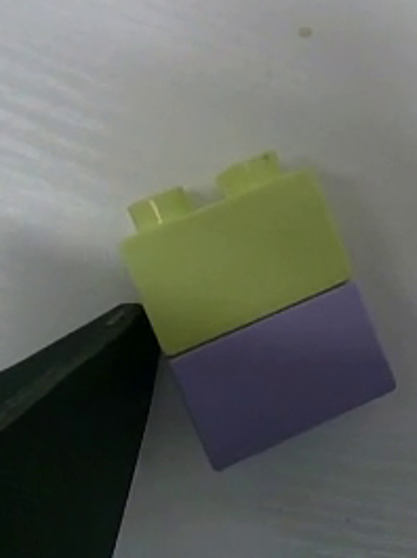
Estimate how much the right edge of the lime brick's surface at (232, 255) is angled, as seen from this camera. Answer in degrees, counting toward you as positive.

0

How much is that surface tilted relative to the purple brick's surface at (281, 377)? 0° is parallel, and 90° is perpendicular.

8°

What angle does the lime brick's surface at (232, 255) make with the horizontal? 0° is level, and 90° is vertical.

6°

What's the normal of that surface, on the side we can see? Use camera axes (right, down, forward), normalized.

x=-0.03, y=0.02, z=-1.00

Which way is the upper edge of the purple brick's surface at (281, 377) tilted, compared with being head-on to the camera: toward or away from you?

toward

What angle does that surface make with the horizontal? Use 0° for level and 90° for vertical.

5°

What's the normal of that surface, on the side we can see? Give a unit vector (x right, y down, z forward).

x=0.01, y=0.15, z=-0.99

